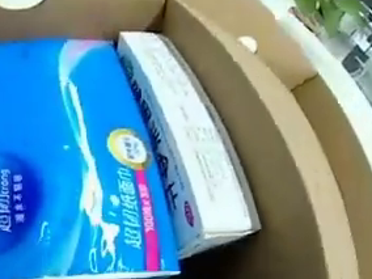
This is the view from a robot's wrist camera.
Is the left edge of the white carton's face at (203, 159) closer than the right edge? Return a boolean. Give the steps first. Normal (right, down, forward): x=0.37, y=-0.59, z=-0.72
Result: True
